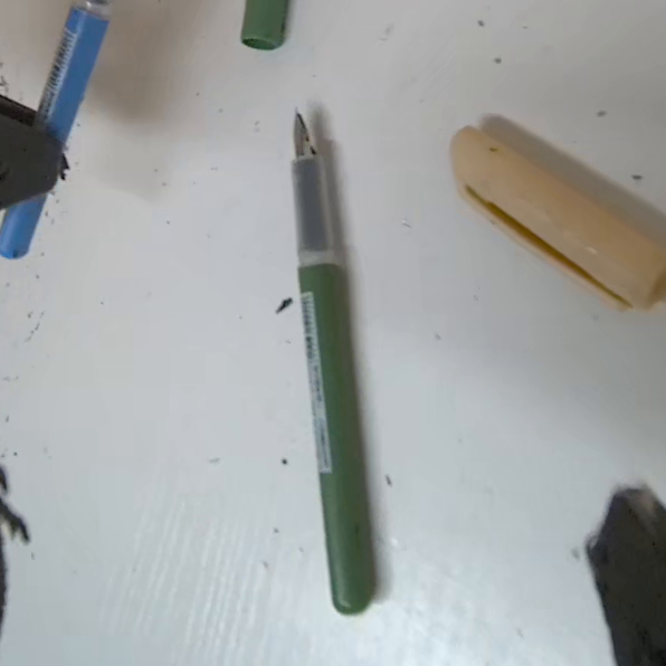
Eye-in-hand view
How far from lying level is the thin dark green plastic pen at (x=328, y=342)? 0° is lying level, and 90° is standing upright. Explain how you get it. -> Ends: upper (x=303, y=113); lower (x=358, y=613)
Axis, lower to upper (right, down, forward): [-0.11, -0.99, 0.10]
Up: [-0.56, -0.03, -0.83]
Result: 0 degrees.
